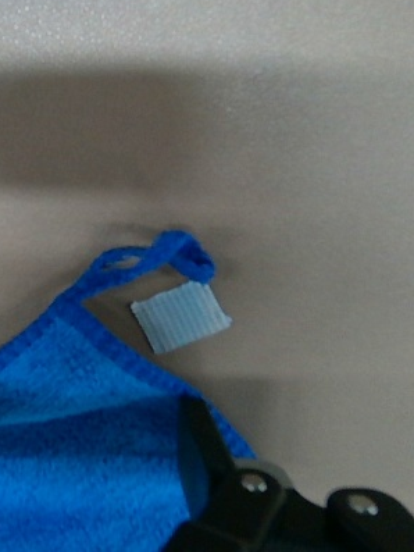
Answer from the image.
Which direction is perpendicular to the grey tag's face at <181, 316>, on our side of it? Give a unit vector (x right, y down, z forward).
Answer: (0.14, 0.31, -0.94)
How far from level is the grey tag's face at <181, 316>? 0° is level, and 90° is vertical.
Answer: 2 degrees
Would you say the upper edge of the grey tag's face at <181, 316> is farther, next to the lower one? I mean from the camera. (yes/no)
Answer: no
